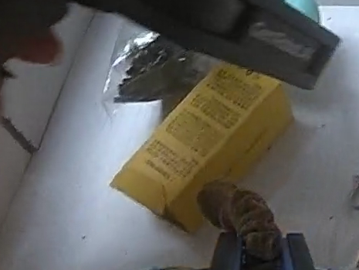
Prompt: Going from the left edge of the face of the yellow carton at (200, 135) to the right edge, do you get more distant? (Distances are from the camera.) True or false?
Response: false

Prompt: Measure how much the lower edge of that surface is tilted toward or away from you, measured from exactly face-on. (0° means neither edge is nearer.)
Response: 30° toward me

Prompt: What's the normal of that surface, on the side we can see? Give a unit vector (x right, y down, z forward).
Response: (-0.31, -0.48, -0.82)

